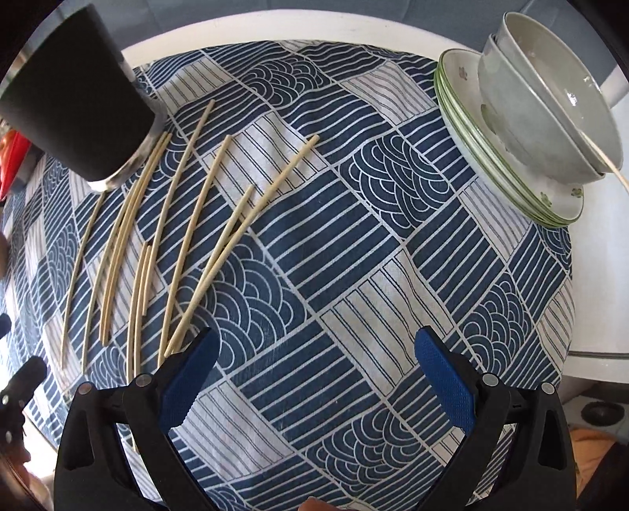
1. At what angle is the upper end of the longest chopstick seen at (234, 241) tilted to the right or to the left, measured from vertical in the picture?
35° right
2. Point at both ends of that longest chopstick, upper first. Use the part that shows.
(317, 134) and (165, 355)
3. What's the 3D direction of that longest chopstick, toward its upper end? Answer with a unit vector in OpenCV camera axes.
x=0.54, y=-0.82, z=0.17
